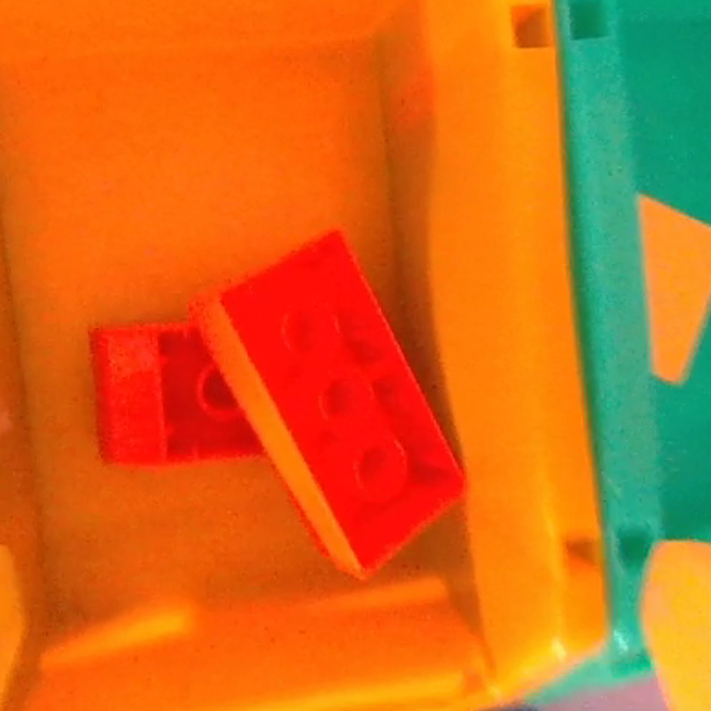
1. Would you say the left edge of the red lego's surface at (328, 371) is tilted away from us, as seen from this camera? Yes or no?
no
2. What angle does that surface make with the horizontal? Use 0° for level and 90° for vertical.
19 degrees
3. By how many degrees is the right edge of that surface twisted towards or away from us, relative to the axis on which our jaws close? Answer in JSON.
{"direction": "away", "degrees": 25}
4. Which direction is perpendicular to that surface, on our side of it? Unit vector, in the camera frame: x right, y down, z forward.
x=0.46, y=-0.09, z=-0.88
